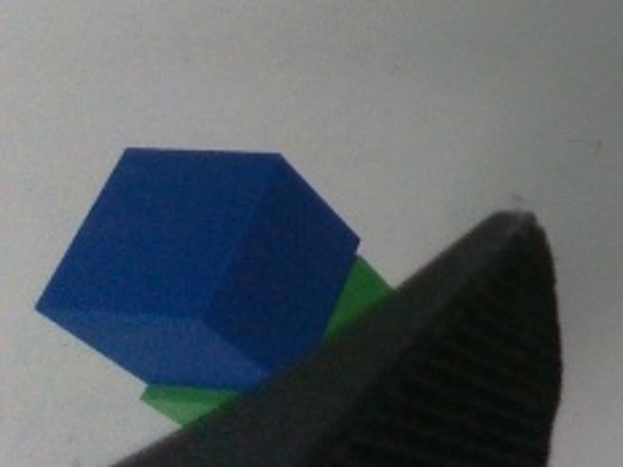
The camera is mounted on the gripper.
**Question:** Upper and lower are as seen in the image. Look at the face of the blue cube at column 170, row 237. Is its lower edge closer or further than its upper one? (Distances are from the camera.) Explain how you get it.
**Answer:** Normal (right, down, forward): x=-0.45, y=-0.46, z=-0.77
Result: closer

